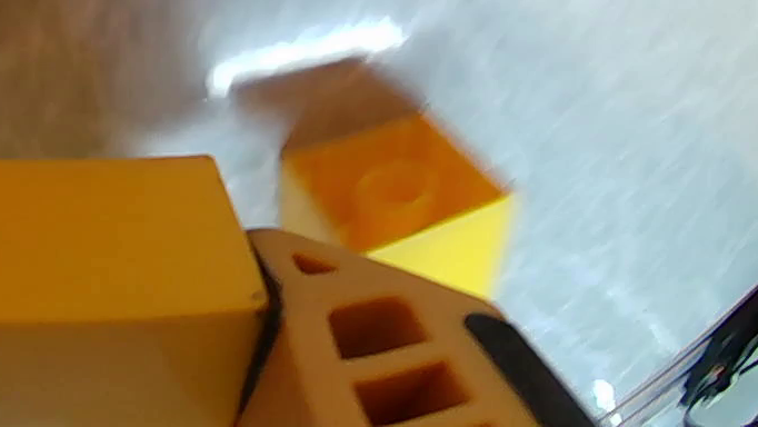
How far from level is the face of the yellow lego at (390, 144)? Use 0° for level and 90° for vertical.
89°.

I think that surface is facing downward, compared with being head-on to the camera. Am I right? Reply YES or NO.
NO

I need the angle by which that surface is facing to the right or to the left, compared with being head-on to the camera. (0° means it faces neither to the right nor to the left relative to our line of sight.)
0°.

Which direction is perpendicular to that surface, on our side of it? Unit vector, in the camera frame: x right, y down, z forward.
x=0.01, y=-0.77, z=-0.64

